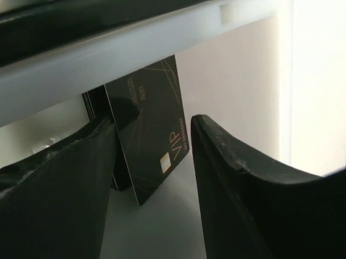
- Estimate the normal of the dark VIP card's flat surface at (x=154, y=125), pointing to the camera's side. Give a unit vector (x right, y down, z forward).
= [0.74, 0.32, -0.59]
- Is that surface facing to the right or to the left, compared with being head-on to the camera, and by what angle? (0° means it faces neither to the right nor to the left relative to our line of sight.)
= 48° to the right
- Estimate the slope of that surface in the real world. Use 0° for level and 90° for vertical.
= 11°
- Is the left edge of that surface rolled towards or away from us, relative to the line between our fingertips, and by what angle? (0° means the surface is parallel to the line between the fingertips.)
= 45° towards us
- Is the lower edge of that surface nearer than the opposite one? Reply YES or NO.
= NO
